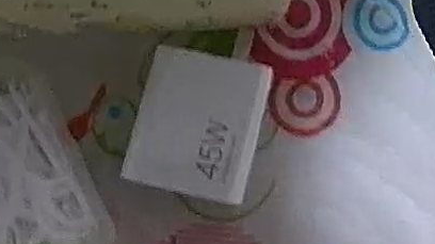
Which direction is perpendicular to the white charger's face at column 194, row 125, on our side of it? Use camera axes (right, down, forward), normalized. [-0.02, -0.10, -0.99]
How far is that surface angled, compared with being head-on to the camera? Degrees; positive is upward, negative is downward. 6
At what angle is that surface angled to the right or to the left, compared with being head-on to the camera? 3° to the left.
